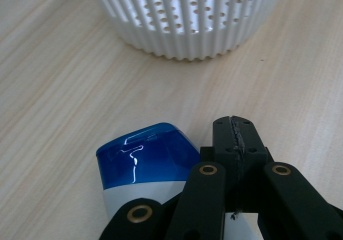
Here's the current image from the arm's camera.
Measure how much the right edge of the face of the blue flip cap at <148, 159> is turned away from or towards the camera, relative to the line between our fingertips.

Away by 4°.

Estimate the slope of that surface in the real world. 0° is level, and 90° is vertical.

4°.

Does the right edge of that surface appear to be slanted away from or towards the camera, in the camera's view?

Towards.

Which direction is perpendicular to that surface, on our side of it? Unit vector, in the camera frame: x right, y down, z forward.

x=-0.10, y=-0.28, z=-0.96

